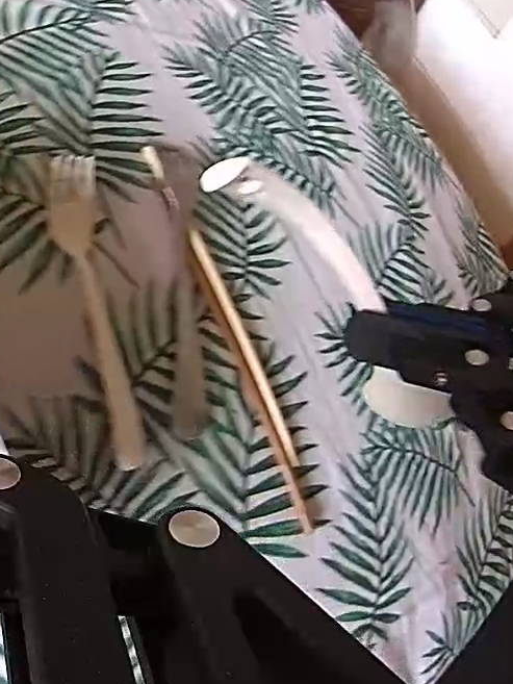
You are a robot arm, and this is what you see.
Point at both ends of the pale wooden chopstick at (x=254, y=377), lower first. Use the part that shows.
(x=310, y=533) and (x=185, y=224)
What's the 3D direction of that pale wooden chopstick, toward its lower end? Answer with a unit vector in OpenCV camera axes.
x=0.43, y=0.89, z=-0.13
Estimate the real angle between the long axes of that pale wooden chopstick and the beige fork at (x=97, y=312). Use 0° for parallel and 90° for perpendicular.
9°
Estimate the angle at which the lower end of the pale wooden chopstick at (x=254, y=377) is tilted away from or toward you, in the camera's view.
toward by 5°
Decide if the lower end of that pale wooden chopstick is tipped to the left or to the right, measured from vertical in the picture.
right
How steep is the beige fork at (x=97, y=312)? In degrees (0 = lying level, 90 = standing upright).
1°
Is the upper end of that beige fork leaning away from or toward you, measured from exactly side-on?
away
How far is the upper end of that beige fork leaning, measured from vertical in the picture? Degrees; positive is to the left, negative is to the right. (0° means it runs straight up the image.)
14
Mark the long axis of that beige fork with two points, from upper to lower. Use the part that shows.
(x=54, y=157) and (x=133, y=469)
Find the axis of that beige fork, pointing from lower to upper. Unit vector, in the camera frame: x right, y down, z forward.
x=-0.34, y=-0.91, z=0.26
